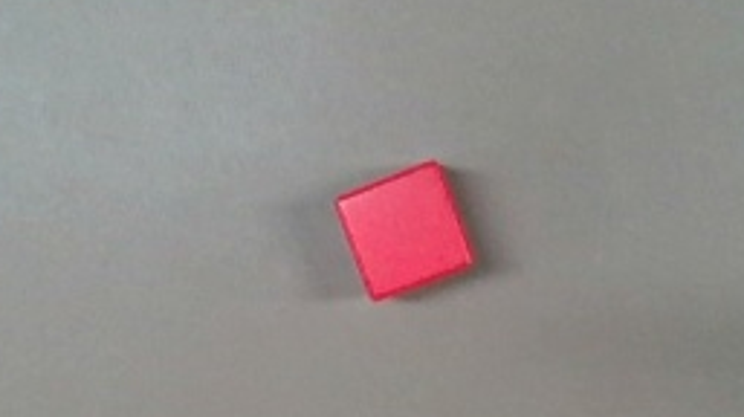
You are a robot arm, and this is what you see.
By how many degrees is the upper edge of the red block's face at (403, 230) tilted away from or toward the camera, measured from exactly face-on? toward by 4 degrees
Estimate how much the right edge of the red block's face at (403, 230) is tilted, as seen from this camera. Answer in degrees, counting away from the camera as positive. -4
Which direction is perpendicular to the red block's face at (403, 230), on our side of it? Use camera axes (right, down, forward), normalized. x=-0.09, y=0.05, z=-0.99
